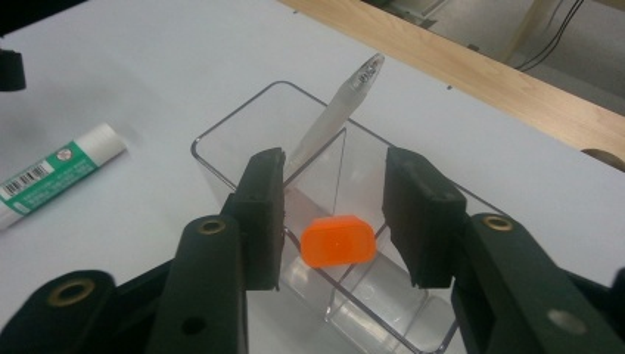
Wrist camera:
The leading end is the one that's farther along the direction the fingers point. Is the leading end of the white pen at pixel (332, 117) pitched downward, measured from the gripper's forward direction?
Yes.

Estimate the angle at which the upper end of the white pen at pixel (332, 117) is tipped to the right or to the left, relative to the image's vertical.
Right by 39°.

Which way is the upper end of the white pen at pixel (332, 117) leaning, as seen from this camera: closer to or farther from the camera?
Closer.

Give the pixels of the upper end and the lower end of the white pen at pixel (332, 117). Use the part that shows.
(383, 55) and (285, 175)

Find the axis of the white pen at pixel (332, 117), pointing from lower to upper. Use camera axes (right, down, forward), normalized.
x=0.56, y=-0.62, z=-0.55

